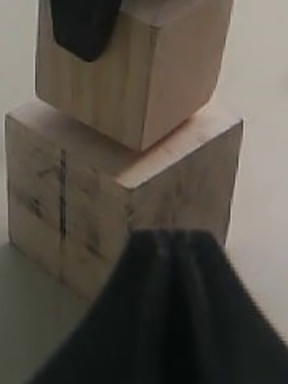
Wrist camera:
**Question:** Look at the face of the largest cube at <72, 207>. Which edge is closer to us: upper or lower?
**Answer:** Upper

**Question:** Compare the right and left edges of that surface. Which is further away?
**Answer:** Left

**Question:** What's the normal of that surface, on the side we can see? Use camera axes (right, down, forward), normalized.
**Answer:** x=-0.66, y=0.44, z=-0.60

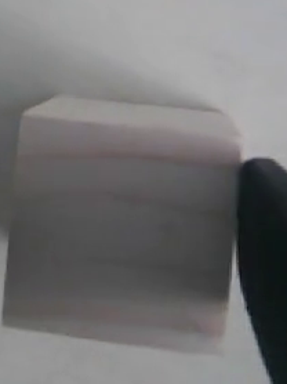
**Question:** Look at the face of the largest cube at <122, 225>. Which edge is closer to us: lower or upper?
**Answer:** Upper

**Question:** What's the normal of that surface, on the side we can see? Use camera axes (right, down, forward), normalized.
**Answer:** x=-0.05, y=0.20, z=-0.98

